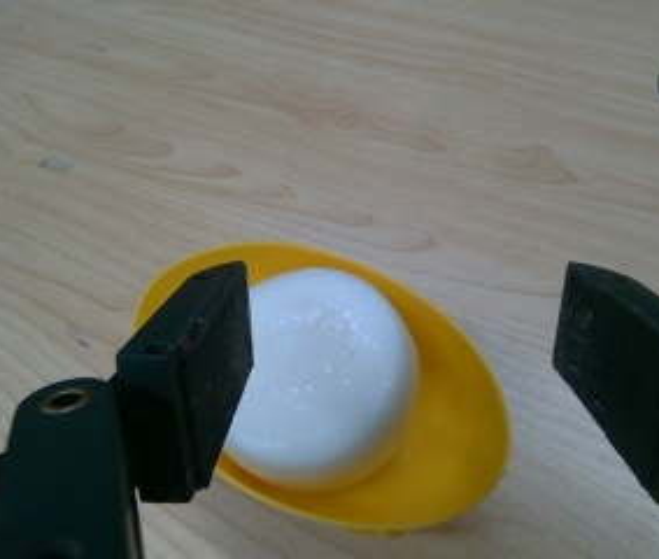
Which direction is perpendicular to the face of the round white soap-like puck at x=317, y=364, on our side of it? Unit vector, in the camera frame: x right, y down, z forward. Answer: x=-0.18, y=-0.51, z=-0.84
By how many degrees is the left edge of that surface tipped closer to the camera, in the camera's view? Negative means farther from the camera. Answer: -12
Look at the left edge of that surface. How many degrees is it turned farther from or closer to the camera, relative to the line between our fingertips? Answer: 8° farther.
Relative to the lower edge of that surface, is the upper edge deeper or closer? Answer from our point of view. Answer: Deeper.
